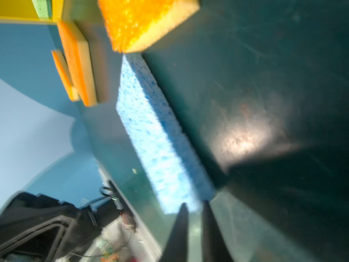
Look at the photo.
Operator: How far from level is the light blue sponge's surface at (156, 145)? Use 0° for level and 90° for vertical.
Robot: 3°
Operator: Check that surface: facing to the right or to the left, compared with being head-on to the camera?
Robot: left
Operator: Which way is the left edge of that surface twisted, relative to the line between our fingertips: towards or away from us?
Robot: away
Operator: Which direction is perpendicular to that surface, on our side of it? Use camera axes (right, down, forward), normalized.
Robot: x=-0.80, y=0.31, z=-0.51
